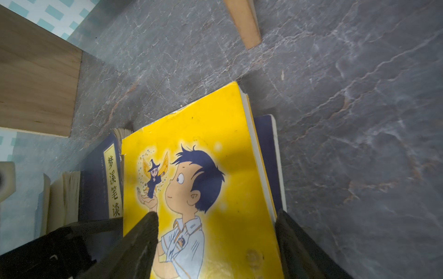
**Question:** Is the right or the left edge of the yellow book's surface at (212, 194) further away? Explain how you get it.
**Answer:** Normal (right, down, forward): [-0.45, -0.14, -0.88]
Result: The left edge

